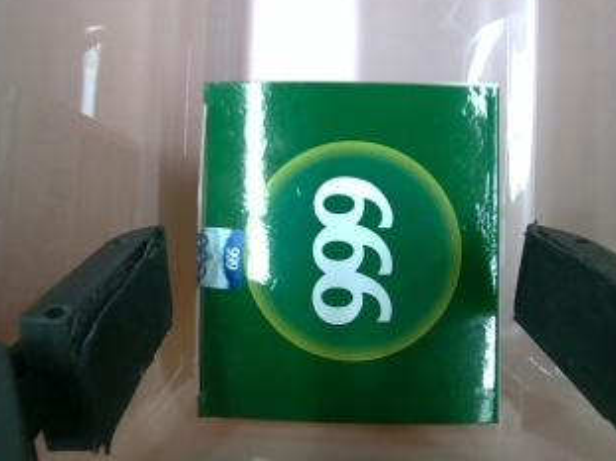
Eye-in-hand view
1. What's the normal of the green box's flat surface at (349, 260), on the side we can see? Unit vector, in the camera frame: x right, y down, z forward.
(-0.02, 0.00, -1.00)
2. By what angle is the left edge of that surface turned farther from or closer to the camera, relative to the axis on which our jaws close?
2° farther
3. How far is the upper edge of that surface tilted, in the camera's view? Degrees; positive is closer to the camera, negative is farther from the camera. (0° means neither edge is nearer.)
4
